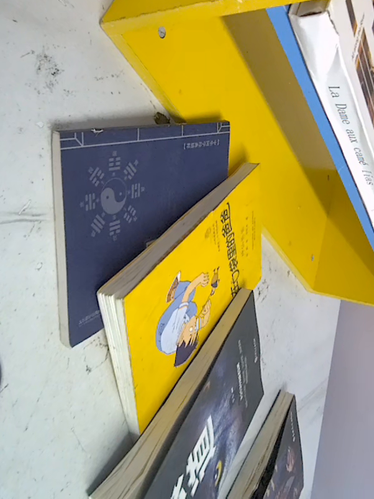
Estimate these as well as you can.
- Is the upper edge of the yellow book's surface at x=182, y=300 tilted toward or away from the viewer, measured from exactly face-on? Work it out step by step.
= Normal (right, down, forward): [0.83, 0.31, -0.46]
Result: toward
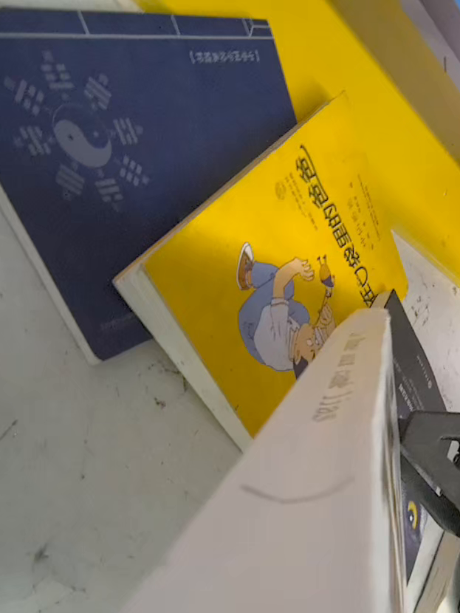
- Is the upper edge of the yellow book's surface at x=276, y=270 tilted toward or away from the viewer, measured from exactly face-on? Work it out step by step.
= Normal (right, down, forward): [0.71, -0.10, -0.70]
Result: away
